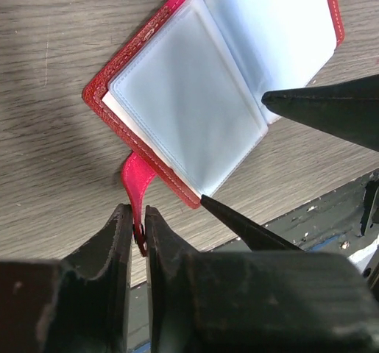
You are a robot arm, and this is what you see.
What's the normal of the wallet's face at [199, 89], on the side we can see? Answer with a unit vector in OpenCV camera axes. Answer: [0.57, 0.34, -0.75]
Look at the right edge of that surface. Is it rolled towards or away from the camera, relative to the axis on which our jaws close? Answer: away
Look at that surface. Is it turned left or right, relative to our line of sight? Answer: right
